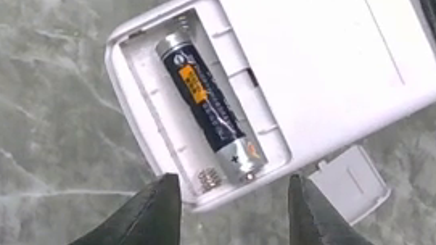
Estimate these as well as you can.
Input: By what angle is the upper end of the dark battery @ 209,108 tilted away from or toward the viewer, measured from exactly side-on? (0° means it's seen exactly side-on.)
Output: Away by 8 degrees.
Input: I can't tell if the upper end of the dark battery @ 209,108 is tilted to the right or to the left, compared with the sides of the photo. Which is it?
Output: Left.
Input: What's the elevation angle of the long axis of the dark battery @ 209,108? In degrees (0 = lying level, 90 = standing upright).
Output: 14 degrees.
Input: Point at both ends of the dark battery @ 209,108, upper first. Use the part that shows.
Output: 168,35 and 250,180
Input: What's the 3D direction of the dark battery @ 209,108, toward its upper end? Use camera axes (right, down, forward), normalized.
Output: [-0.49, -0.87, 0.12]
